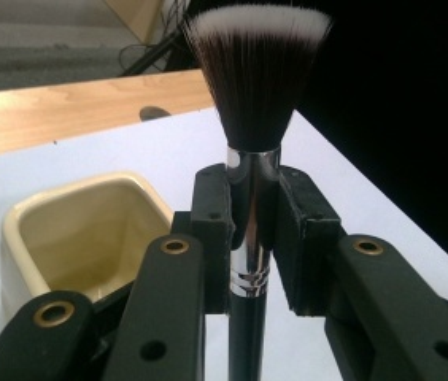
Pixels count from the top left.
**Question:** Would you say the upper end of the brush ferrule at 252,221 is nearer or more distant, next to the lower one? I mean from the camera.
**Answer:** Nearer

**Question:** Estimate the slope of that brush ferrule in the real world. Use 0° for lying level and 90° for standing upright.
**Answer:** 52 degrees

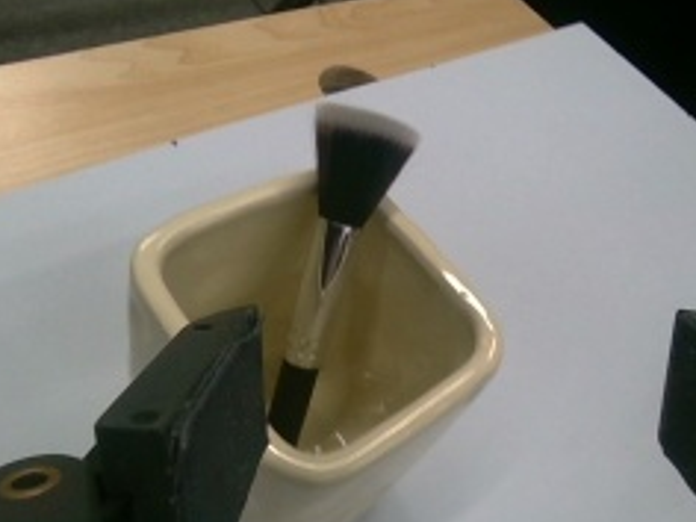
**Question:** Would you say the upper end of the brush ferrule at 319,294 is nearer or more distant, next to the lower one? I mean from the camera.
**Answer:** Nearer

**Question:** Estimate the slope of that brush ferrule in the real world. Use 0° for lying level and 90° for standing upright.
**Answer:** 55 degrees

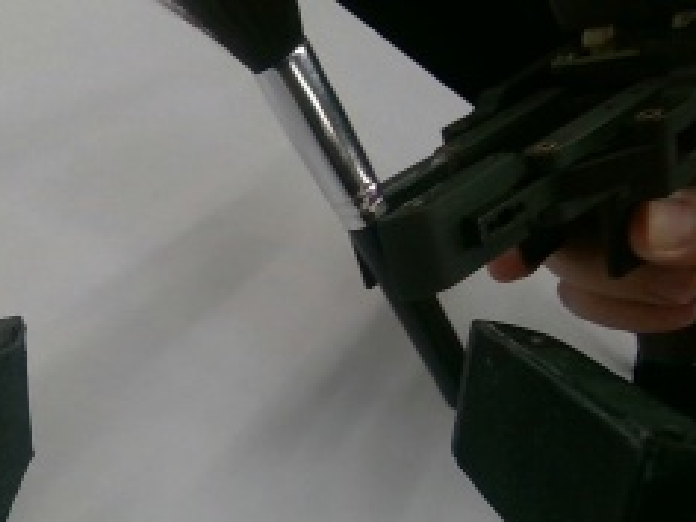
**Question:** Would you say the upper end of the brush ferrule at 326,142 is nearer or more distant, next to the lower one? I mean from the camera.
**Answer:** Nearer

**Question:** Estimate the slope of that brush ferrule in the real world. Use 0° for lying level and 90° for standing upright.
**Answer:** 28 degrees

